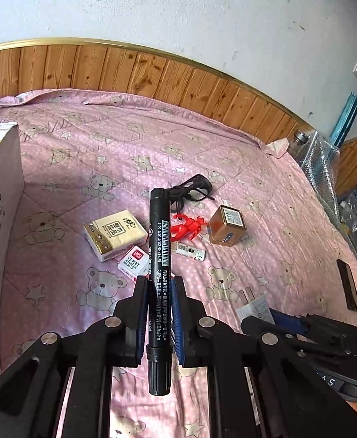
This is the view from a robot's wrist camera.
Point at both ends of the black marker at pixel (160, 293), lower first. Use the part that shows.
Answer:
(161, 396) and (159, 188)
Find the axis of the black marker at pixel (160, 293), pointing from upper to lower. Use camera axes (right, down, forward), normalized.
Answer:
[0.04, 0.95, -0.32]
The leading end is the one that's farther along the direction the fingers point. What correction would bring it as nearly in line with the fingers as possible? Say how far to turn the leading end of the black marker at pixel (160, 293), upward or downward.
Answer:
turn it 59 degrees downward
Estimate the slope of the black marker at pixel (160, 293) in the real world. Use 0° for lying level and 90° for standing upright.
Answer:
21 degrees
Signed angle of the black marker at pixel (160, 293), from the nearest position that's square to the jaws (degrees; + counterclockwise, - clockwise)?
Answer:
1
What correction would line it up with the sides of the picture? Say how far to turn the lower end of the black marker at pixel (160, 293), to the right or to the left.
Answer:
turn it 1 degree to the left
